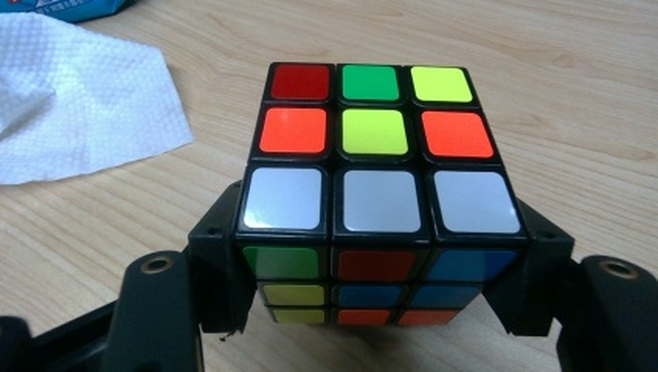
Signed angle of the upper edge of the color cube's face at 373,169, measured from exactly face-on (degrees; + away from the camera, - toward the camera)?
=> 37
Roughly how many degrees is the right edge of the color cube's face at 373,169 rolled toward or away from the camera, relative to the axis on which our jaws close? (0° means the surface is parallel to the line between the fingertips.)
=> 0 deg
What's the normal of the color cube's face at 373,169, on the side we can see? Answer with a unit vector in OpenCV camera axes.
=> (0.02, -0.56, -0.83)
